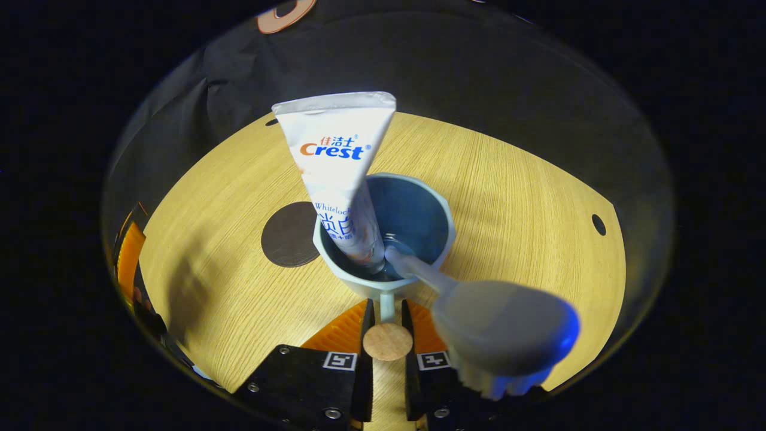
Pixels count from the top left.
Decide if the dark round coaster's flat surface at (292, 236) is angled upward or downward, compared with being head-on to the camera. Up
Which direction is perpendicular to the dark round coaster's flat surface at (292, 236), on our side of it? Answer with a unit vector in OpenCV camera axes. (-0.03, -0.53, -0.85)
